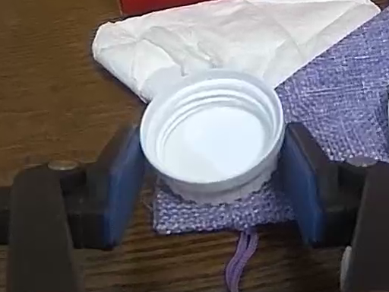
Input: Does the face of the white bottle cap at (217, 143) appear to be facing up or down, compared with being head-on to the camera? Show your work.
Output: Normal (right, down, forward): [-0.09, -0.52, -0.85]
Result: Up
